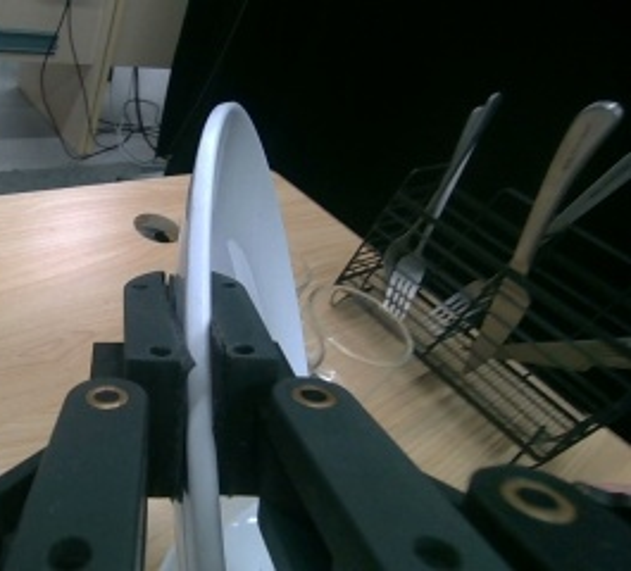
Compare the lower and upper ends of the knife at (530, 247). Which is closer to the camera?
The upper end.
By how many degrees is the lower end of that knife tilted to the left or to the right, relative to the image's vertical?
To the left by 24°.
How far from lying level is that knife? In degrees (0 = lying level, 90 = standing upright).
67°.
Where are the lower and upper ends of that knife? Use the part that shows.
(475, 373) and (594, 101)
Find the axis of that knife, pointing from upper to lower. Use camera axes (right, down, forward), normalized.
[-0.07, 0.75, 0.66]
